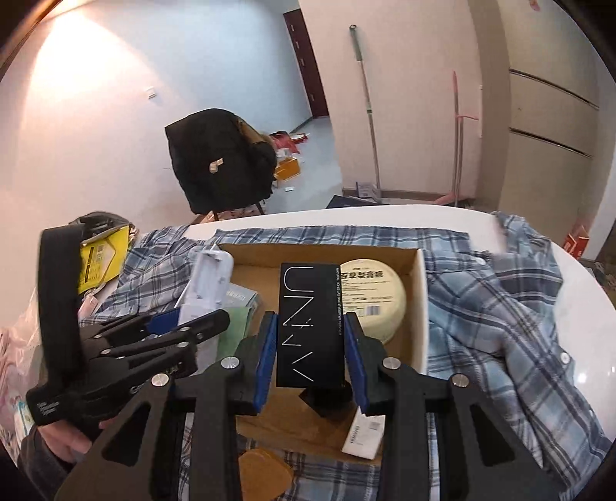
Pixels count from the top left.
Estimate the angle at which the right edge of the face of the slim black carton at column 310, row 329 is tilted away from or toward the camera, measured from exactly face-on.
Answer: 1° away from the camera.
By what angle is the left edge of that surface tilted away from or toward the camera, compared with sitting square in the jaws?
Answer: 0°.
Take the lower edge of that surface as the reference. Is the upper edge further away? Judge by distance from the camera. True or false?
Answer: True.
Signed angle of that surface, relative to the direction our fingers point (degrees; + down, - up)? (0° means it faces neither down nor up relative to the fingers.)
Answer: -44
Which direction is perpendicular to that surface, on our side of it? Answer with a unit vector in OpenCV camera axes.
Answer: (0.00, -0.51, -0.86)
